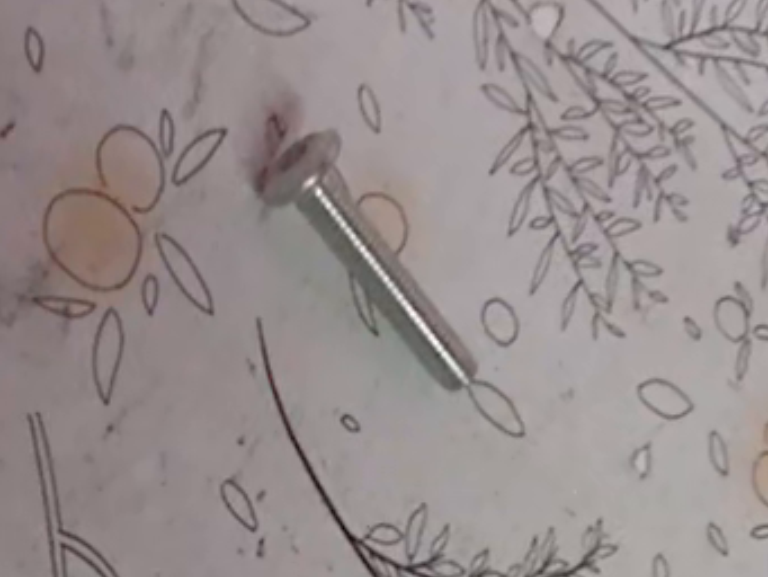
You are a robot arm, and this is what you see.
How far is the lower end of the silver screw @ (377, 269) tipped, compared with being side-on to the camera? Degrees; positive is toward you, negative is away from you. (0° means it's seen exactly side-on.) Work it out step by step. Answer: Ends: lower (468, 389); upper (285, 149)
Axis, upper to lower (right, down, forward): x=0.59, y=0.71, z=0.38
Result: -22
